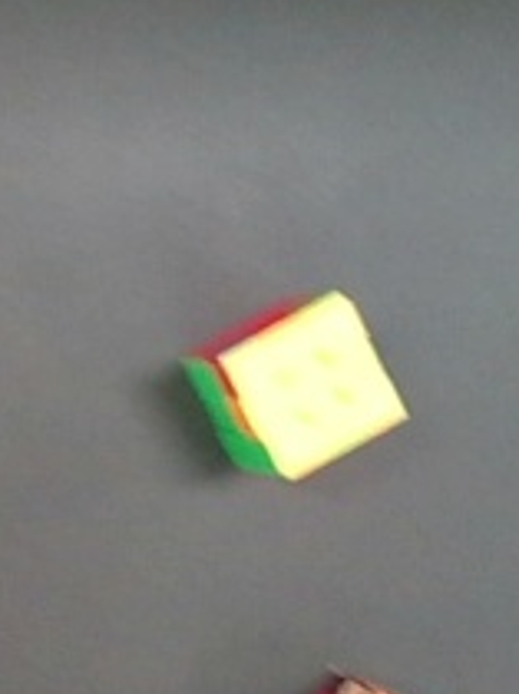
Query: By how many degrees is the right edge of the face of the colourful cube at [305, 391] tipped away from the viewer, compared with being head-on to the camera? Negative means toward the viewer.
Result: 17
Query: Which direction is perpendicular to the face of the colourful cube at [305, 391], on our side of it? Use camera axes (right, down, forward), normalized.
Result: x=0.27, y=-0.01, z=-0.96
